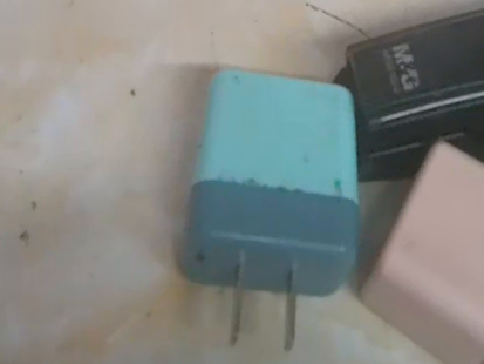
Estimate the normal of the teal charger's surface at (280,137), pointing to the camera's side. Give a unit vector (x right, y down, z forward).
x=0.12, y=-0.46, z=-0.88
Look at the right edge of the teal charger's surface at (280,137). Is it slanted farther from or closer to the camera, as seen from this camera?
Farther
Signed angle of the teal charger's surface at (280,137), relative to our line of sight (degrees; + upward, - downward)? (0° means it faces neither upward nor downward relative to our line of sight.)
30
